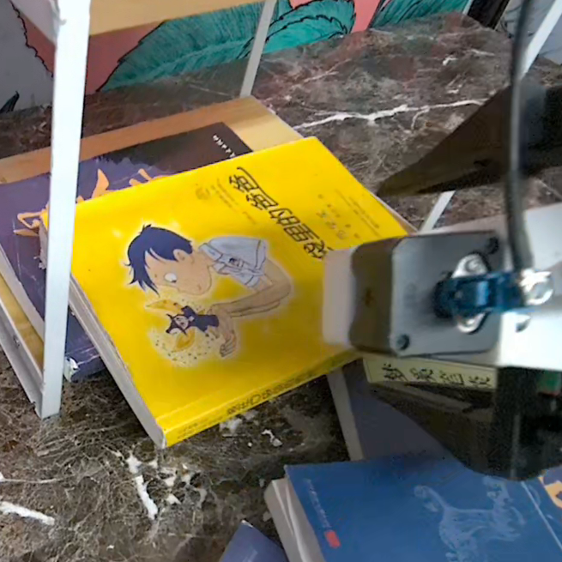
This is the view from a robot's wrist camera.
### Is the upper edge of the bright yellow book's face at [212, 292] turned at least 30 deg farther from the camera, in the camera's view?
Yep

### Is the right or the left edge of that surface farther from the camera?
Right

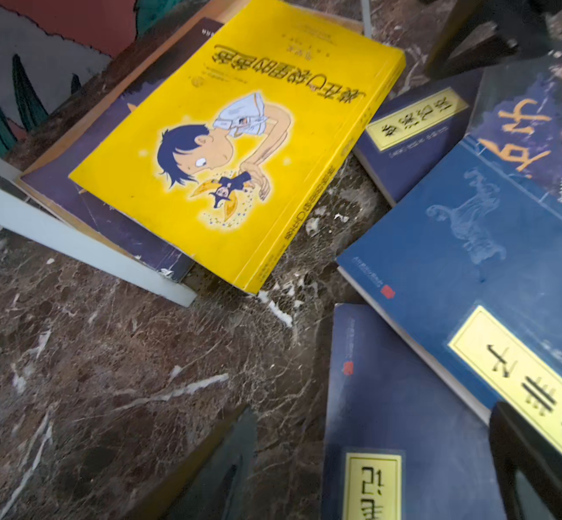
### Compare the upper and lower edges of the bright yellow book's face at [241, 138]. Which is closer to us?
Lower

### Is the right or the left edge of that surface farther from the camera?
Left

